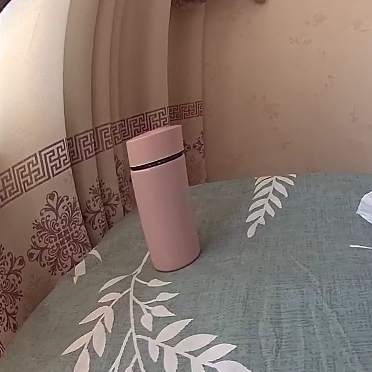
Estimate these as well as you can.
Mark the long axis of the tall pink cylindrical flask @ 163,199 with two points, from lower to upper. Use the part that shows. 179,268 and 153,129
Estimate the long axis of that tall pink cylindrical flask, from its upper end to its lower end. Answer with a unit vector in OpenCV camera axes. (0.20, 0.94, 0.26)
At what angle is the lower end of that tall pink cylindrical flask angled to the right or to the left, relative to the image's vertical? To the right by 11 degrees.
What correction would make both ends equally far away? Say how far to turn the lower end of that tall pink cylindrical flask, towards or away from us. Turn it towards us by 17 degrees.
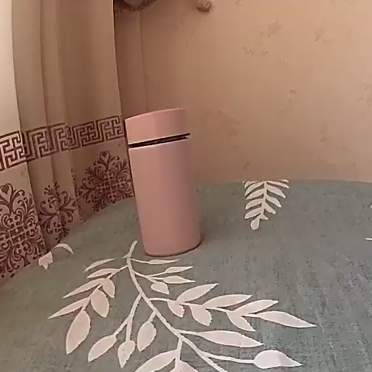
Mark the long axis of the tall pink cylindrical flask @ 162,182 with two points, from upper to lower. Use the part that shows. 153,111 and 174,254
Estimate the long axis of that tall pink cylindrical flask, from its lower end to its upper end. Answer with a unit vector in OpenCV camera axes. (-0.15, -0.97, -0.17)
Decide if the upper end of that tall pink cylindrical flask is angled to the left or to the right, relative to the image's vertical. To the left.
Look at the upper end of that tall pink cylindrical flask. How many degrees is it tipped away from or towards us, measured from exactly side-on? Towards us by 9 degrees.
